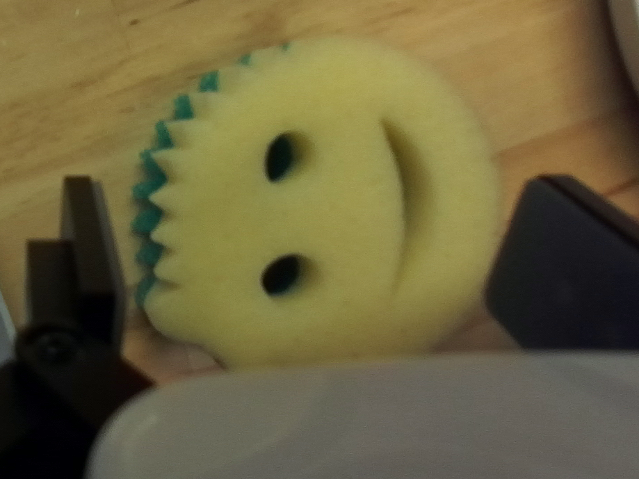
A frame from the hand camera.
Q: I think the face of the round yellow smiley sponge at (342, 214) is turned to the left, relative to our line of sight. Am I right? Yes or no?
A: no
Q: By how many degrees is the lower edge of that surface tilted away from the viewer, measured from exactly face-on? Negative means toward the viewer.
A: 4
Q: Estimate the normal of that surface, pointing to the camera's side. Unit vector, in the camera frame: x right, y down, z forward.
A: x=0.39, y=0.10, z=-0.91
